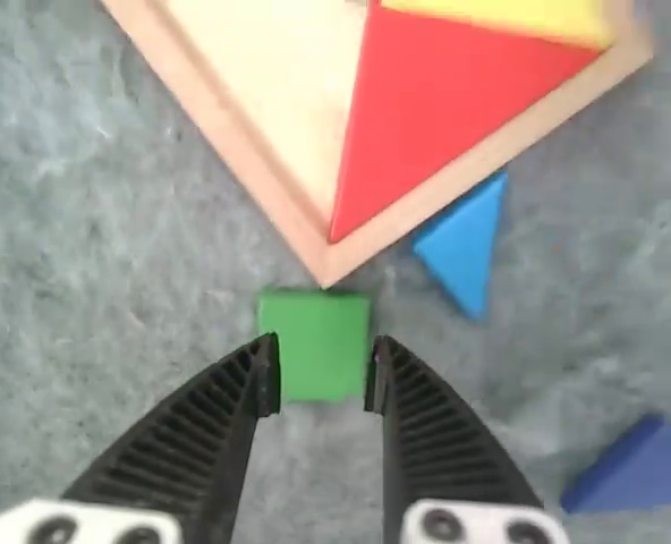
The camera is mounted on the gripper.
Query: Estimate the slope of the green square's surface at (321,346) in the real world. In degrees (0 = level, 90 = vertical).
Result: 2 deg.
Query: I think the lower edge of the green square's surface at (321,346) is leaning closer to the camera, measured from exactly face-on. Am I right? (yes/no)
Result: No.
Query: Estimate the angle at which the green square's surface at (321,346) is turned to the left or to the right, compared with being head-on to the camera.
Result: 3 deg right.
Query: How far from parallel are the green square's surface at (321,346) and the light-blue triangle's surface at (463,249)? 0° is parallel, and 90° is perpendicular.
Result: 4 deg.
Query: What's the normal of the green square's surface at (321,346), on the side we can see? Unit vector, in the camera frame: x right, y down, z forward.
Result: [0.07, 0.20, -0.98]
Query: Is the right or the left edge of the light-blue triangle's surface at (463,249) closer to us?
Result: Left.
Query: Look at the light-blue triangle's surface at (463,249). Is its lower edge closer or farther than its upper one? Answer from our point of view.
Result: Farther.
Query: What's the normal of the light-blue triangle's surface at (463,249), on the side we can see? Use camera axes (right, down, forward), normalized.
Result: [0.07, 0.28, -0.96]
